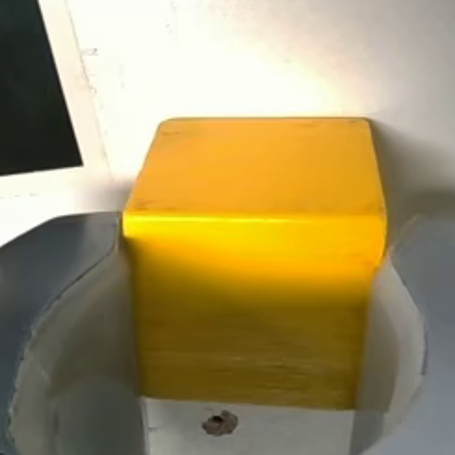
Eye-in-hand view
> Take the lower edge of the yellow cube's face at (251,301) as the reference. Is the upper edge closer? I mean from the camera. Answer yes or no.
yes
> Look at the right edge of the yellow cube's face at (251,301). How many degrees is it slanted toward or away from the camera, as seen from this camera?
6° toward
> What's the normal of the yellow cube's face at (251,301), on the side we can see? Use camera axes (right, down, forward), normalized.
[-0.12, 0.44, -0.89]
